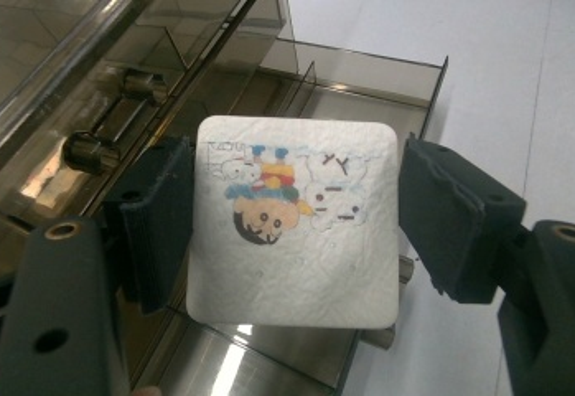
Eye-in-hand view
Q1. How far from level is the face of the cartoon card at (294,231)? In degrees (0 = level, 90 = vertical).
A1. 25°

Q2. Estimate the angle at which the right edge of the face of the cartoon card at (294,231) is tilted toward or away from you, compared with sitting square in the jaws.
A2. Toward by 2°

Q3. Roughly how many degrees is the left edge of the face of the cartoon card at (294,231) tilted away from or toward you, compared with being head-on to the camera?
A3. Toward by 2°

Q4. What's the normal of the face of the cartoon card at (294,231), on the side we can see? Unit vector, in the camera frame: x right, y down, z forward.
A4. (0.01, -0.12, -0.99)

